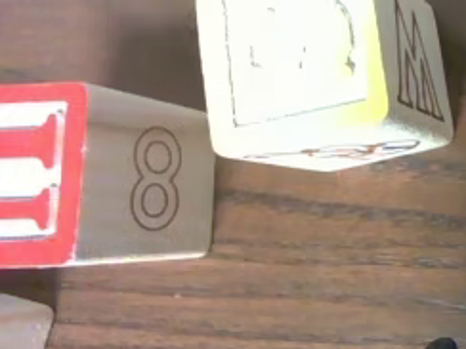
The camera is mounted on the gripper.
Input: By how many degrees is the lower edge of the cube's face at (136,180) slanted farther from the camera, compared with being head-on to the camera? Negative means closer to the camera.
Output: -1
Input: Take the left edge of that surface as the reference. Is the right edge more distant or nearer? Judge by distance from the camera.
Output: more distant
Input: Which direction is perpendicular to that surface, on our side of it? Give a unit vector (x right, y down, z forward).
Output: (0.80, -0.02, -0.60)
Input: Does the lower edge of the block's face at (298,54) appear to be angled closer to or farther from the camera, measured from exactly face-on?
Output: closer to the camera
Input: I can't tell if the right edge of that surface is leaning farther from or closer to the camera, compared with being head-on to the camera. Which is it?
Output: closer to the camera
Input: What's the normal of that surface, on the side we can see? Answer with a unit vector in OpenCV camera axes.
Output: (-0.61, -0.09, -0.79)
